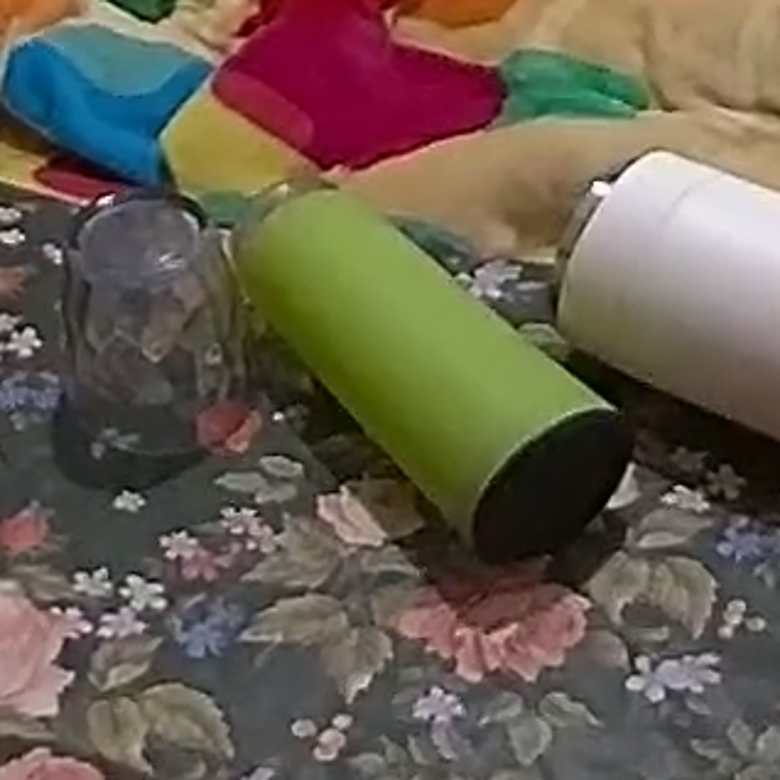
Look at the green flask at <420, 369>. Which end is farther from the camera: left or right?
the left end
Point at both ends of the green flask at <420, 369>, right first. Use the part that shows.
<588, 528> and <256, 204>
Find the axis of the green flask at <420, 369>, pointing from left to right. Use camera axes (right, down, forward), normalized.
(0.55, 0.60, -0.59)
